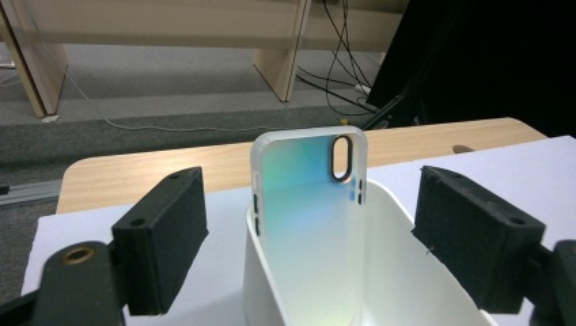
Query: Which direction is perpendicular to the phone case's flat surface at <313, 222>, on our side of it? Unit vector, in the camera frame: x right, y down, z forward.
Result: (0.39, 0.27, -0.88)
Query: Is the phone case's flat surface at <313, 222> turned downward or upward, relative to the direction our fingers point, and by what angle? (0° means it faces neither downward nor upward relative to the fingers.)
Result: up by 1 degree
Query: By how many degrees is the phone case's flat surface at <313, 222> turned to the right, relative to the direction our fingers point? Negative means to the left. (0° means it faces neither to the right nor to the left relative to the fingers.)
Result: 23
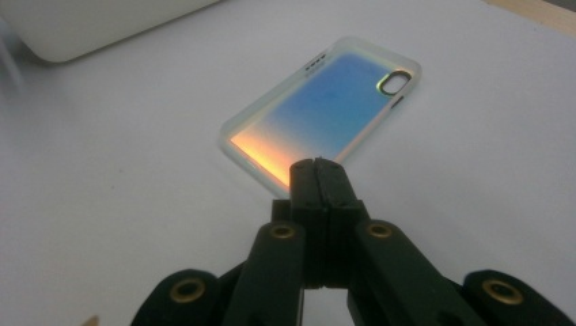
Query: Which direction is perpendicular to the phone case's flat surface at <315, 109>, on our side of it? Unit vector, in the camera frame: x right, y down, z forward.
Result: (-0.02, -0.55, -0.83)
